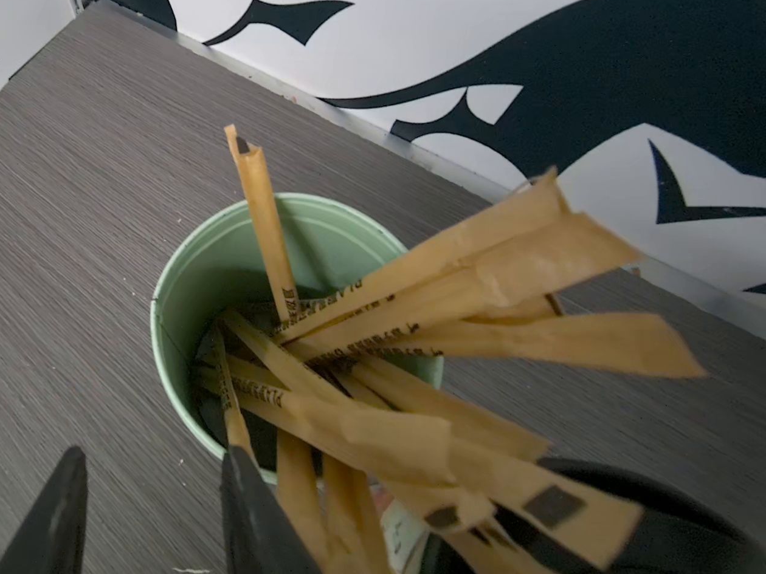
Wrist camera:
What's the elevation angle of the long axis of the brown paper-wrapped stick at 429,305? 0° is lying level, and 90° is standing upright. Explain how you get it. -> Ends: left 290,359; right 621,231
Axis, right to left (right, down, forward): x=-0.74, y=0.38, z=0.56
Up: x=0.27, y=-0.34, z=-0.90
Result: 56 deg
